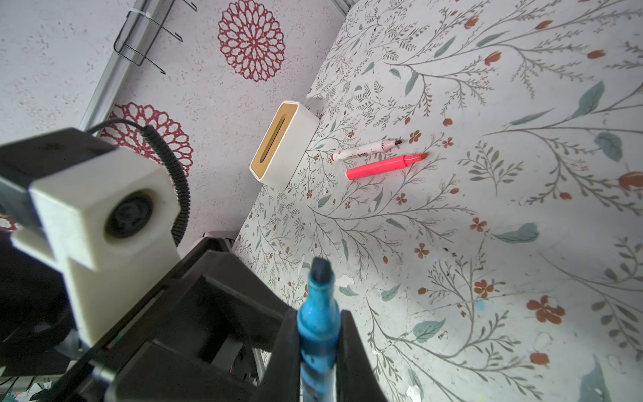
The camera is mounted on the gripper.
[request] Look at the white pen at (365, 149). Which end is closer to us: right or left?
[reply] right
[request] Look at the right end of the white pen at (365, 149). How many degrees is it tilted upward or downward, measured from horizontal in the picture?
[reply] 12 deg up
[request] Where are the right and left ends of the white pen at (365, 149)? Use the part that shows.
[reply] (402, 141) and (330, 157)
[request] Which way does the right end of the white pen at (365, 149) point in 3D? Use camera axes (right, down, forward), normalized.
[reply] [0.65, 0.00, -0.76]
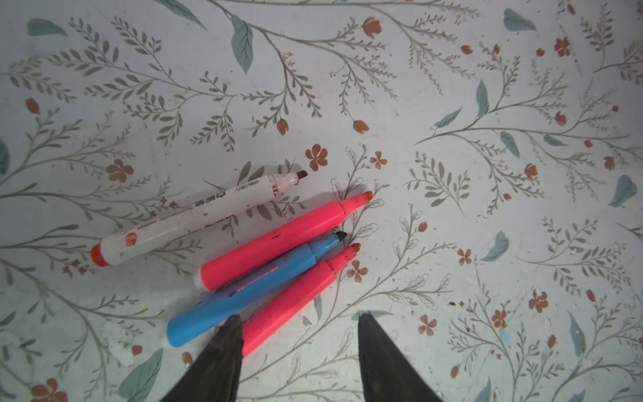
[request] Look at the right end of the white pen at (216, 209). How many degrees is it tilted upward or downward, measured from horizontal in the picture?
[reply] 22 deg up
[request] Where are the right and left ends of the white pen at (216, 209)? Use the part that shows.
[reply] (306, 172) and (92, 259)
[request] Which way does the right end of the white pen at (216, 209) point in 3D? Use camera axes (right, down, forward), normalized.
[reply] [0.90, -0.37, 0.23]
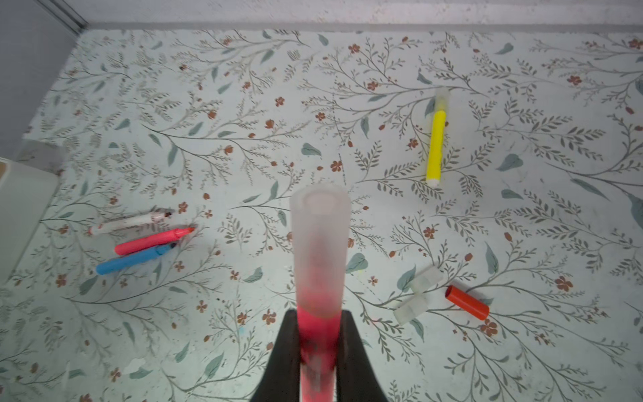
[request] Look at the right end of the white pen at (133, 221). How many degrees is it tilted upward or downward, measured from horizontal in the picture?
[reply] 12 deg up
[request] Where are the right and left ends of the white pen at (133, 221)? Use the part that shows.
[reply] (171, 213) and (88, 231)
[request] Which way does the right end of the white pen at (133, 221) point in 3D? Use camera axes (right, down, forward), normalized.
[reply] [0.98, -0.19, -0.06]
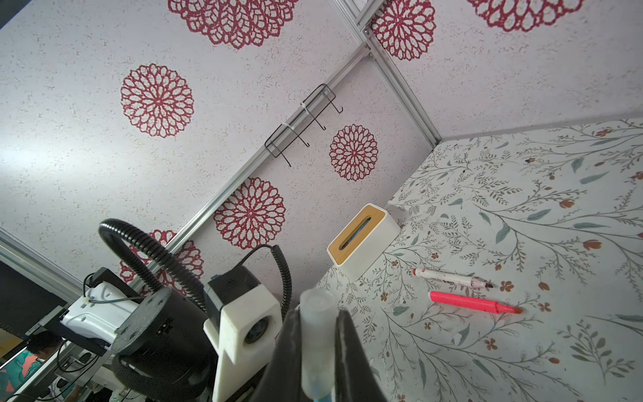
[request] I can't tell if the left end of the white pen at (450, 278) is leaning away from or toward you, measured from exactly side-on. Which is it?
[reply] away
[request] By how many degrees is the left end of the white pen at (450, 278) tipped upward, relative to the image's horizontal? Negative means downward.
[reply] 11
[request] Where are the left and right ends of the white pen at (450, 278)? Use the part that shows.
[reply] (413, 271) and (492, 286)
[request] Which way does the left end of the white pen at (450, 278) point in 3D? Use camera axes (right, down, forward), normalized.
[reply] [-0.52, 0.09, 0.85]
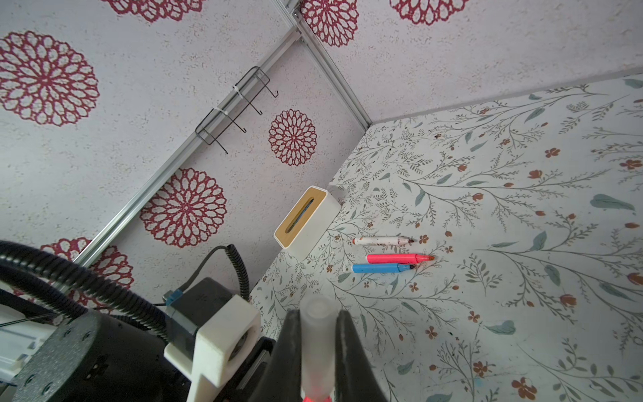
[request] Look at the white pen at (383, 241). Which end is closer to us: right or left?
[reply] right
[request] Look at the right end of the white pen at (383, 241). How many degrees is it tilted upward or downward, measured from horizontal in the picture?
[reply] 1 deg up
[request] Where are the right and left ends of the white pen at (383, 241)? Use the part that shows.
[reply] (417, 240) and (352, 241)
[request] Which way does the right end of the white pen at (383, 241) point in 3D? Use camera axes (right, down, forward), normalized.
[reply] [0.70, -0.13, -0.71]
